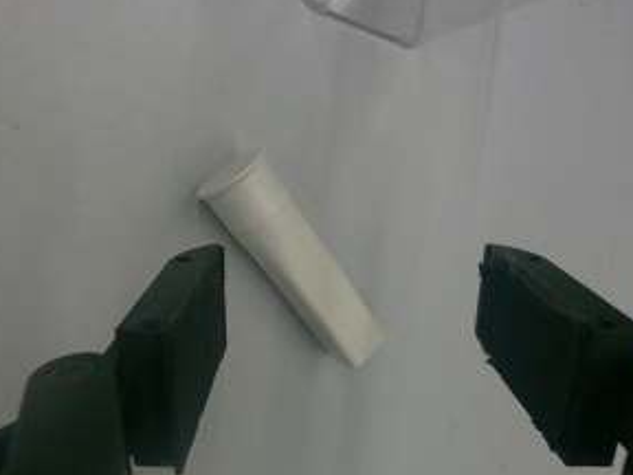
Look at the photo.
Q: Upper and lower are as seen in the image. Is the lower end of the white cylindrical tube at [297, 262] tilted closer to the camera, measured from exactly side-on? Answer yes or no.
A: No.
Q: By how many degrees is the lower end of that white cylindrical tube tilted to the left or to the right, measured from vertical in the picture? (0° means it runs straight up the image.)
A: To the right by 36°.
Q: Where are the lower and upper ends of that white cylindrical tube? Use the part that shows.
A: [367, 359] and [226, 164]
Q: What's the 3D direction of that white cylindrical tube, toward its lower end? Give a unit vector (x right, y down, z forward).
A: (0.52, 0.76, 0.40)
